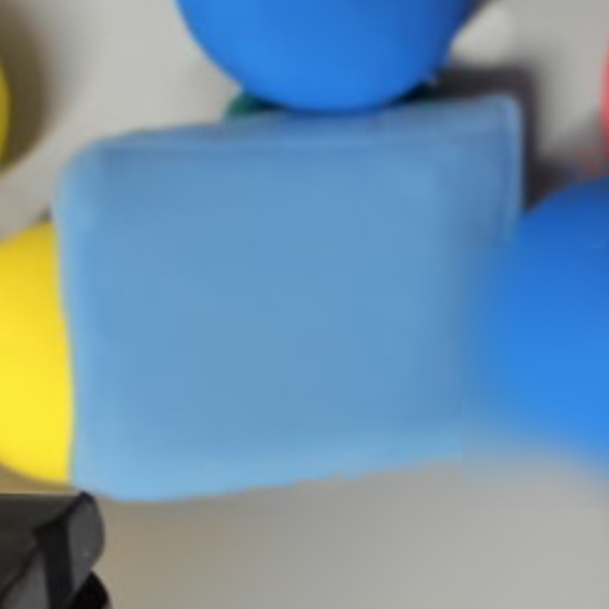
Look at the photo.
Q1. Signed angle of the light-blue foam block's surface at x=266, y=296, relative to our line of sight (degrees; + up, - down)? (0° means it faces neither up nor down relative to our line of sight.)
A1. -1

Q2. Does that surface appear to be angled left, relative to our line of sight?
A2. No.

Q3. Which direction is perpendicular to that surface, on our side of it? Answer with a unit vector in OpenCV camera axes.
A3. (0.22, 0.02, -0.98)

